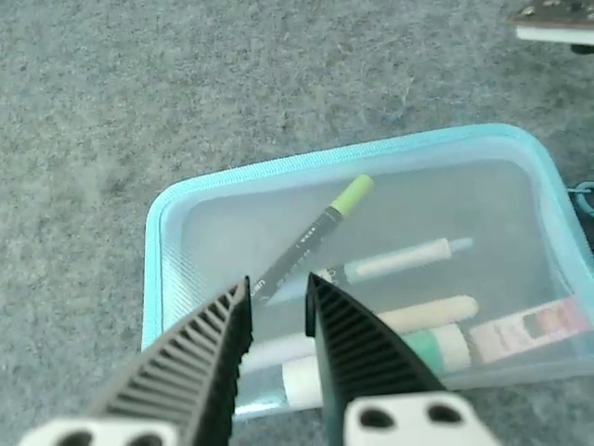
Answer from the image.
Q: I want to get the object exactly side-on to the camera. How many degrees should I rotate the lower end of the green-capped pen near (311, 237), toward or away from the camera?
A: turn it away from the camera by 2 deg
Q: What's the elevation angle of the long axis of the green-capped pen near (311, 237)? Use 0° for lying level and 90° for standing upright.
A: 3 deg
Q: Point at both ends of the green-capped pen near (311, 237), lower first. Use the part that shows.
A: (254, 297) and (369, 176)
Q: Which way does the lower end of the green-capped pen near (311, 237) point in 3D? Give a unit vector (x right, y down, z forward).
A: x=-0.69, y=0.72, z=-0.03
